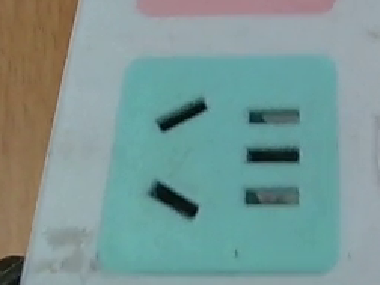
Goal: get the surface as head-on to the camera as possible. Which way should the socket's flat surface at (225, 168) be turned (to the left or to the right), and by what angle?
Turn it right by 10°.
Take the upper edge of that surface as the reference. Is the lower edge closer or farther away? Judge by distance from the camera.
Closer.
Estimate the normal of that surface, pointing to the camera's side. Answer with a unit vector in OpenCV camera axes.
(-0.22, -0.34, -0.91)
